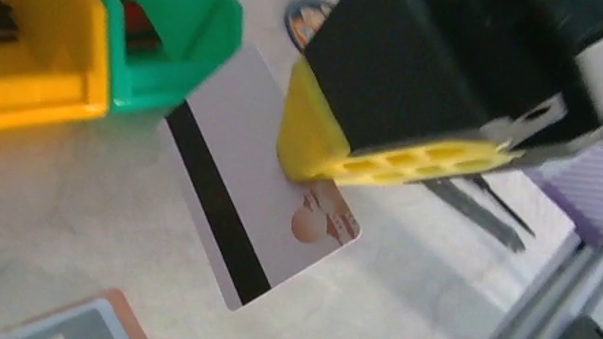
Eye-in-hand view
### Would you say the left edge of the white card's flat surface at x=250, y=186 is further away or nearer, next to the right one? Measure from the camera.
further away

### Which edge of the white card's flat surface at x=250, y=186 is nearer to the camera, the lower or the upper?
lower

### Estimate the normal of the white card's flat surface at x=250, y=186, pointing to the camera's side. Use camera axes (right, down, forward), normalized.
x=-0.46, y=-0.22, z=-0.86

